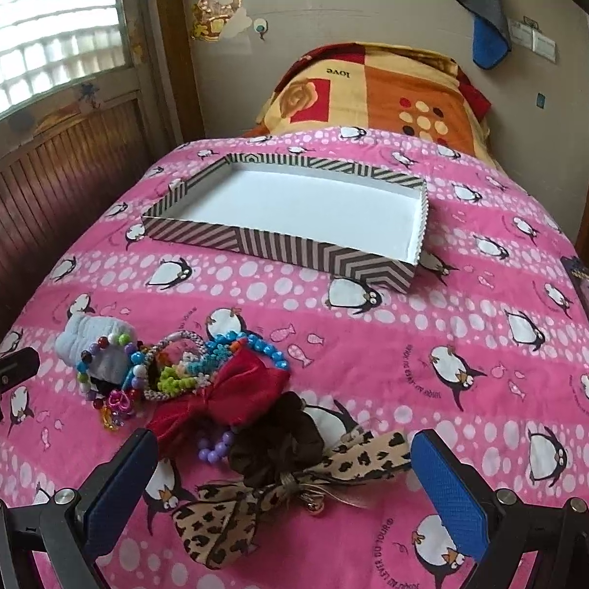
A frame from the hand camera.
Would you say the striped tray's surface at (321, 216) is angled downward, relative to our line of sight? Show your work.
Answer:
Normal (right, down, forward): [-0.03, -0.70, -0.72]
Result: No.
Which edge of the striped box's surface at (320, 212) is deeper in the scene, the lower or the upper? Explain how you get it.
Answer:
Normal (right, down, forward): [-0.03, -0.70, -0.72]
Result: Upper.
